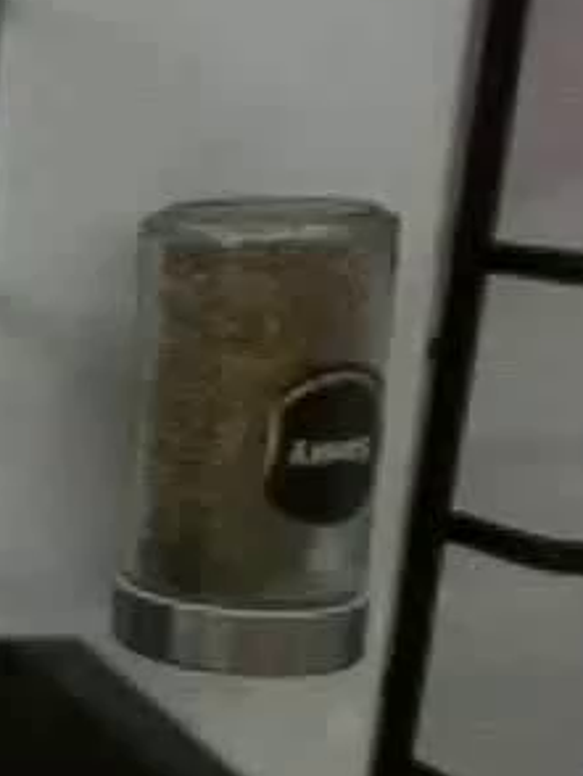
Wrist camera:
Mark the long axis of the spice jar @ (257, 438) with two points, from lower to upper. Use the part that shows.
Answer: (239, 678) and (275, 195)
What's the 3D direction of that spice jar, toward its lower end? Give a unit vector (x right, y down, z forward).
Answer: [-0.05, 0.99, 0.15]
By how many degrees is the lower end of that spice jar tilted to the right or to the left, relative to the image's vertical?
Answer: 4 degrees to the left.
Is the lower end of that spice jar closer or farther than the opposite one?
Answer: Farther.
